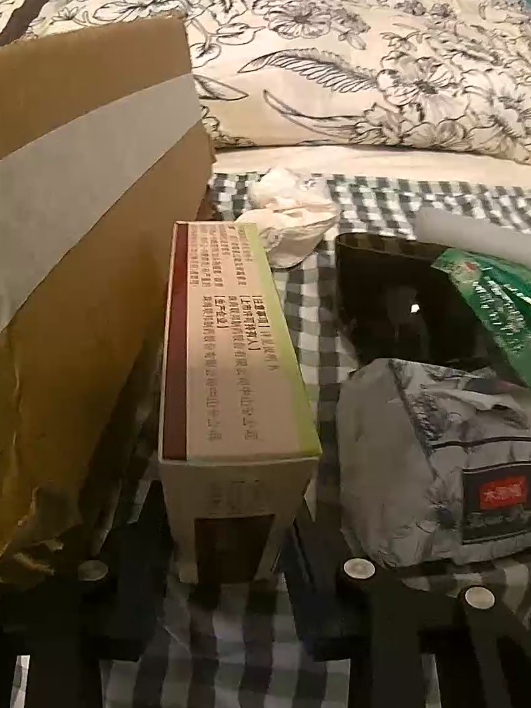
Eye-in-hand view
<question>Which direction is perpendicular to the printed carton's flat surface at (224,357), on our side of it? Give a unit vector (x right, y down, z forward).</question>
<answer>x=0.07, y=-0.73, z=-0.68</answer>
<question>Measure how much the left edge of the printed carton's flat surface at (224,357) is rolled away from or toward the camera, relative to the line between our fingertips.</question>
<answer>away from the camera by 1 degree</answer>
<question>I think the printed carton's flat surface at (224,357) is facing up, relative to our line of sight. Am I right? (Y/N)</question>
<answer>Y</answer>
